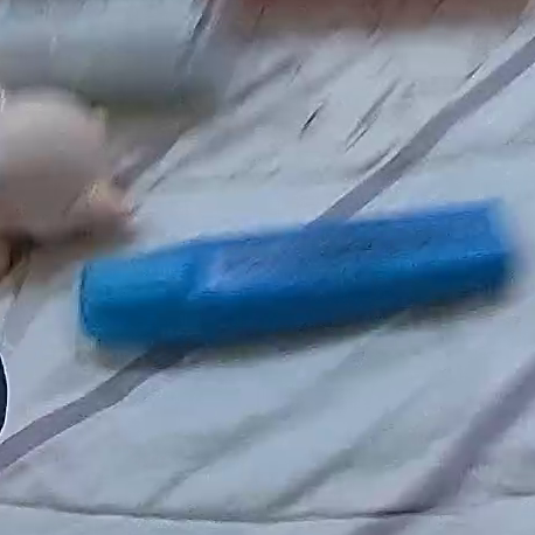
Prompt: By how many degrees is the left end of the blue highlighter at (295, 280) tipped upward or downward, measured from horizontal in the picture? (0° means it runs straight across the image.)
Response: 9 degrees down

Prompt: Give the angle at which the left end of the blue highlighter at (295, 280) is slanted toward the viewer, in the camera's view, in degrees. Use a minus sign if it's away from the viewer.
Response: 0

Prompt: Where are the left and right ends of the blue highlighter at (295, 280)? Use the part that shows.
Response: (79, 311) and (510, 241)

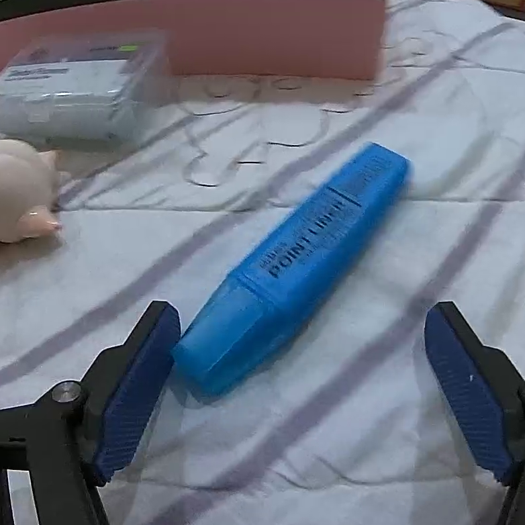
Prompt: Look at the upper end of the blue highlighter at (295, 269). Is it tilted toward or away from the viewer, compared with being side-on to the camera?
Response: away

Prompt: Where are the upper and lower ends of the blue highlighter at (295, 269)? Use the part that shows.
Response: (398, 153) and (190, 381)

